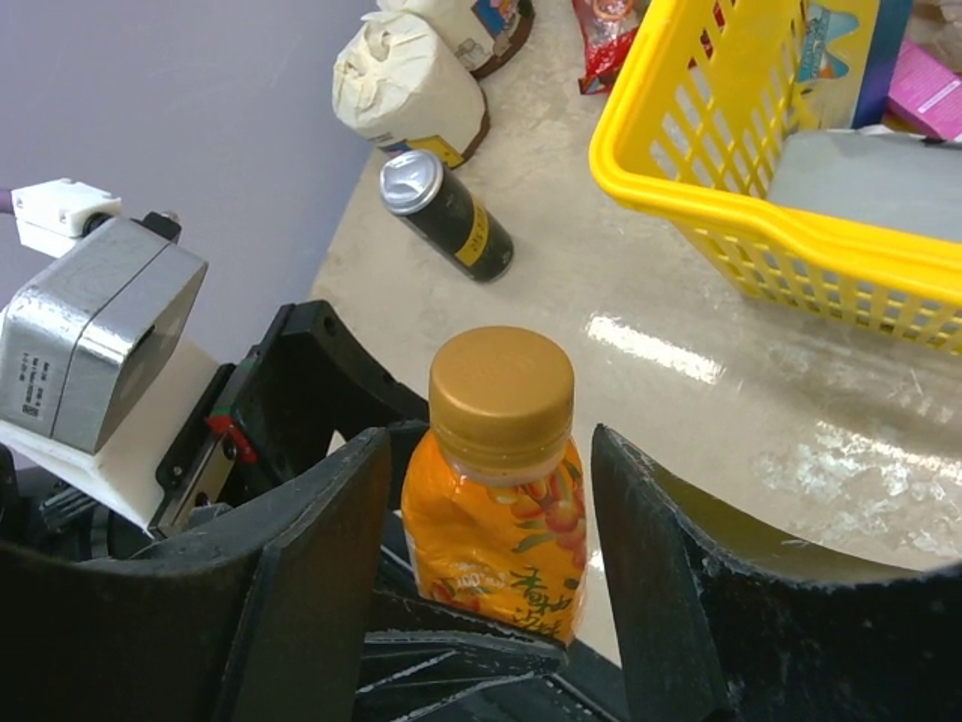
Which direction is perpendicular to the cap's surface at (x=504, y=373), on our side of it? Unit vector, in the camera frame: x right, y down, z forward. (-0.04, -0.77, -0.64)
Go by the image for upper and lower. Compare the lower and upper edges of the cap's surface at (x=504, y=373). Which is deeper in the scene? The upper edge
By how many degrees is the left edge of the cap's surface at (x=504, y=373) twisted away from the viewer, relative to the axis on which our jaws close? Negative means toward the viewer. 1
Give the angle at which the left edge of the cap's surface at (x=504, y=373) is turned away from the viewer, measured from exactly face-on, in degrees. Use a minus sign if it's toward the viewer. 1
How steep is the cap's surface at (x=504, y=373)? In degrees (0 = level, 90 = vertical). 44 deg
